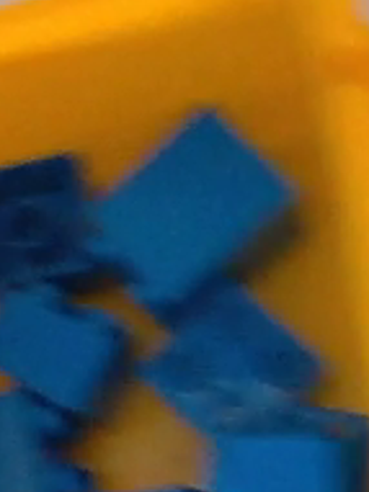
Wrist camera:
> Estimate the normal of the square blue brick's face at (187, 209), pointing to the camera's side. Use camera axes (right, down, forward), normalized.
x=-0.20, y=-0.30, z=-0.93
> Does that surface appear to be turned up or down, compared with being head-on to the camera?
Up.
